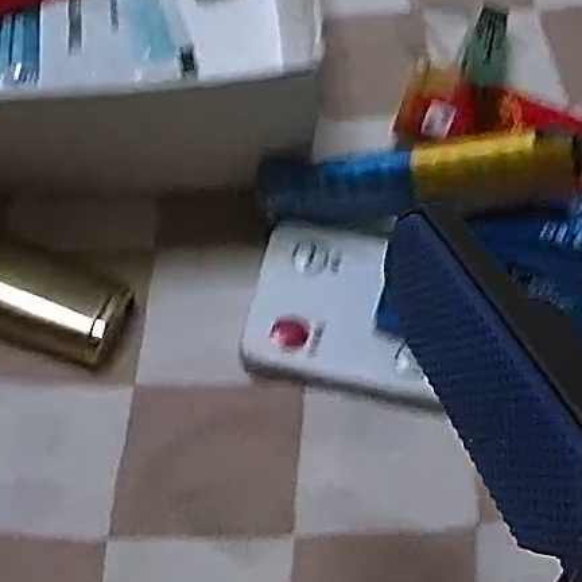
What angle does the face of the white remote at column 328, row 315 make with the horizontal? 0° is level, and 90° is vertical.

4 deg

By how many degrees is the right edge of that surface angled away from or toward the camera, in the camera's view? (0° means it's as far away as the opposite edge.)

9 deg away from the camera

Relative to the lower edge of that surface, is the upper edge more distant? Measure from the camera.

Yep

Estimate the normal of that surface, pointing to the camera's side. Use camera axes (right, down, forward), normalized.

x=0.11, y=-0.47, z=-0.88

